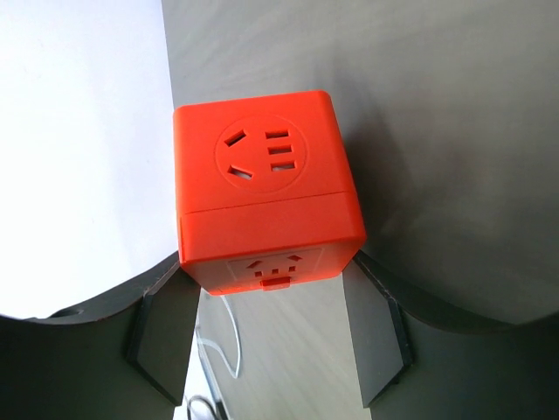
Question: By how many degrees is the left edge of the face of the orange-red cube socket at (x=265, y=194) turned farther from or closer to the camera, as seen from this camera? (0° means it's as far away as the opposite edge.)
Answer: farther by 3 degrees

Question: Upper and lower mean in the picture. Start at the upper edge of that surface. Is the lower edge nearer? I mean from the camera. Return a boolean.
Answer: true

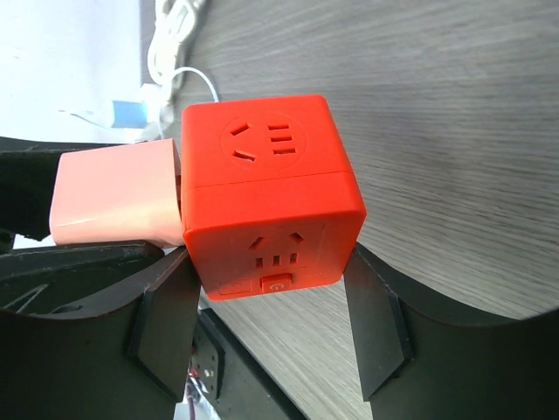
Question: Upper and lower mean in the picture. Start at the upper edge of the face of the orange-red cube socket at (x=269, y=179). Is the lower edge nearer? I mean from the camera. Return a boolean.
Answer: true

